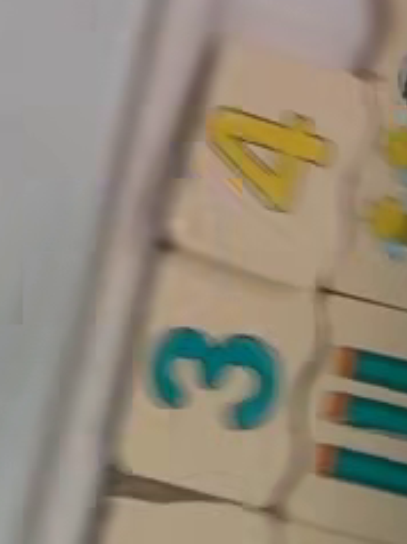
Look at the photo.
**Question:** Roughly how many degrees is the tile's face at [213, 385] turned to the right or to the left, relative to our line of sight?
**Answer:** to the right by 7 deg

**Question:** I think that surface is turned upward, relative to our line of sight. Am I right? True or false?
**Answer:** false

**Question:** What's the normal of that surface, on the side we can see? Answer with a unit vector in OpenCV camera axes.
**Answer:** (0.10, 0.16, -0.98)

